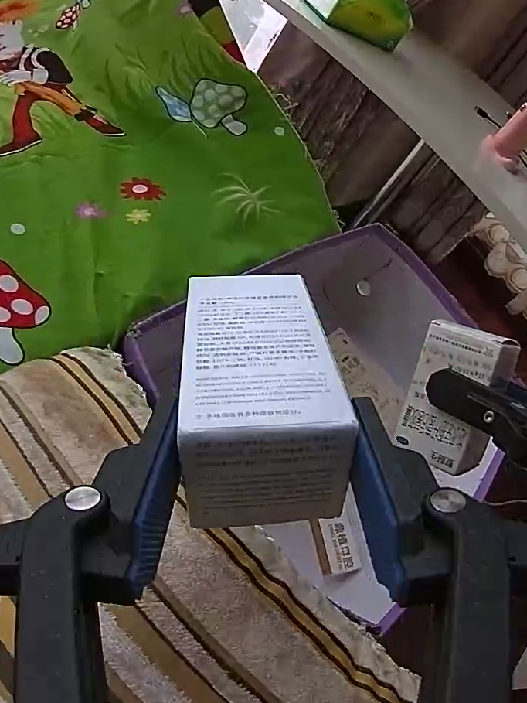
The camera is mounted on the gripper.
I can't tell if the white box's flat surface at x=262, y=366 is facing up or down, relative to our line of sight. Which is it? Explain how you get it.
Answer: Normal (right, down, forward): x=0.01, y=-0.83, z=-0.55
Result: up
